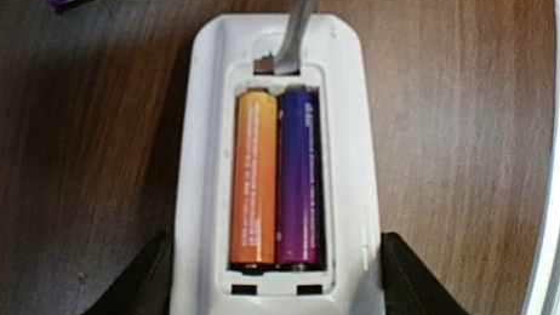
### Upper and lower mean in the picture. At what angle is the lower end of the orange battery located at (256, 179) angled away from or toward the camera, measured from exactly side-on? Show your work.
Ends: lower (254, 266); upper (258, 91)
Axis, upper to lower (right, down, forward): (0.01, 0.94, -0.34)
Result: 17 degrees toward

